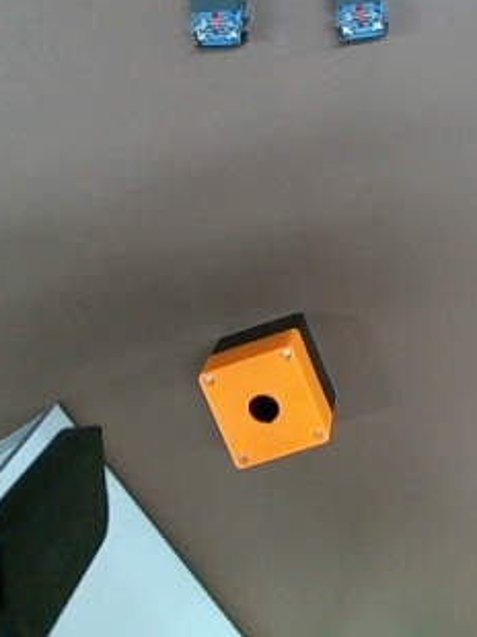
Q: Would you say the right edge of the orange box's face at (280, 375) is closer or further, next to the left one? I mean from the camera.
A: closer
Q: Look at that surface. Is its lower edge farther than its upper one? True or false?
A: true
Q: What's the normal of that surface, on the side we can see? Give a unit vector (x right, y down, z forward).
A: x=-0.20, y=0.37, z=-0.91
